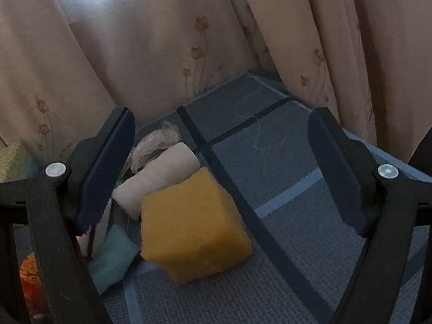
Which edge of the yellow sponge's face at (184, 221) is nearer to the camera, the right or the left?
right
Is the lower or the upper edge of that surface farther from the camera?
upper
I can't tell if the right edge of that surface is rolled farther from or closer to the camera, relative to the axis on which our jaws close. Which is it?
closer
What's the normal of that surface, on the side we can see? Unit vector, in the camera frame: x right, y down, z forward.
(-0.35, -0.68, -0.64)
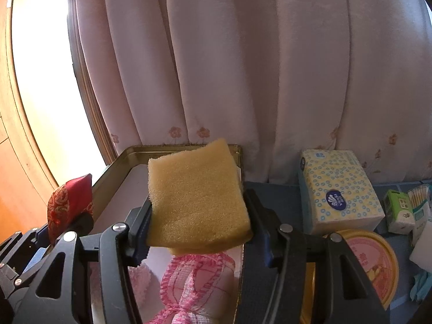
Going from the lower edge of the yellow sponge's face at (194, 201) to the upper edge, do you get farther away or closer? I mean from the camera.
farther away
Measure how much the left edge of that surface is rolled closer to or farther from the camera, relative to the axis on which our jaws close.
farther by 7°
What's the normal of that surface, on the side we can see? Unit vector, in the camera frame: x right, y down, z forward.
(-0.06, -0.55, -0.83)
